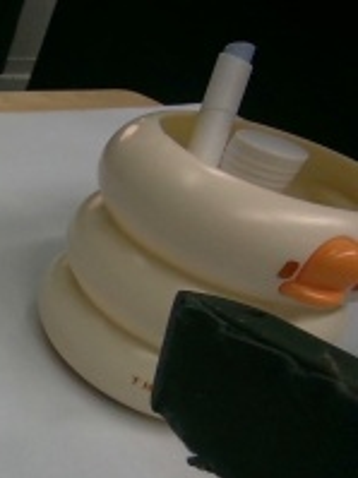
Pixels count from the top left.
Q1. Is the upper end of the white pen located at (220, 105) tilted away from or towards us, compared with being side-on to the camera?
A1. Away

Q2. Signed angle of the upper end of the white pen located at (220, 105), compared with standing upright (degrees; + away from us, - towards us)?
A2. 37

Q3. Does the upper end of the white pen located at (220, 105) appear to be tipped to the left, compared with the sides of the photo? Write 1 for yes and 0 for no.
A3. 0

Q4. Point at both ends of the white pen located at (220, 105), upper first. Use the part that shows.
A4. (241, 41) and (201, 163)

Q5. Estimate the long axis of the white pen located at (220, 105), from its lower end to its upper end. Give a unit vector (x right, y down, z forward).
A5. (0.24, -0.94, 0.22)

